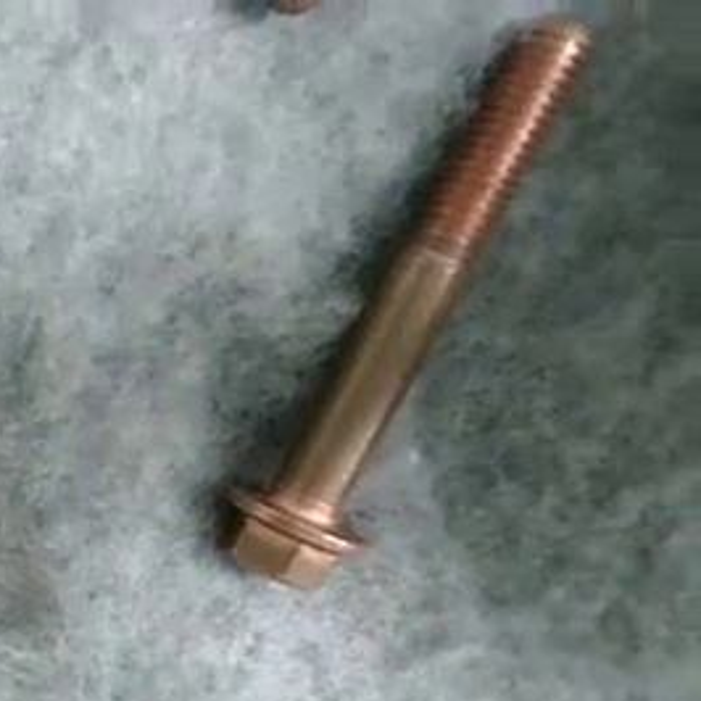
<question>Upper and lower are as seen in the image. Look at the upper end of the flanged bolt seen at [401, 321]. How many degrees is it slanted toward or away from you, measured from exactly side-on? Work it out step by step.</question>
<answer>Ends: upper [562, 17]; lower [262, 576]
Axis, lower to upper (right, down, forward): [0.42, -0.90, -0.07]
Result: 3 degrees toward</answer>
